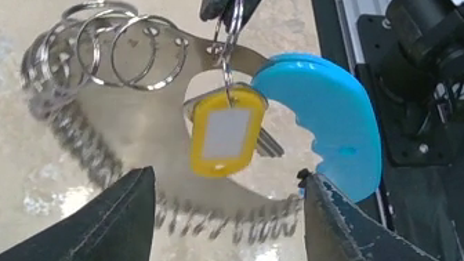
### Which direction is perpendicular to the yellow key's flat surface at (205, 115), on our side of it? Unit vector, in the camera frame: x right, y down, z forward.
[0.22, 0.62, -0.75]

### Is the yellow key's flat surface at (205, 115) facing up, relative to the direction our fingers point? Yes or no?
Yes.

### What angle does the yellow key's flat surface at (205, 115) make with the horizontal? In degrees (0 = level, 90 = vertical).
69°.

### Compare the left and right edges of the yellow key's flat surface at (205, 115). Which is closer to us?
The left edge.

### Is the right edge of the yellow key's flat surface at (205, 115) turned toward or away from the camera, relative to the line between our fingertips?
Away from the camera.

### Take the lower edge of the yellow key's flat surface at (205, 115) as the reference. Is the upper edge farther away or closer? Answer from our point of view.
Closer.

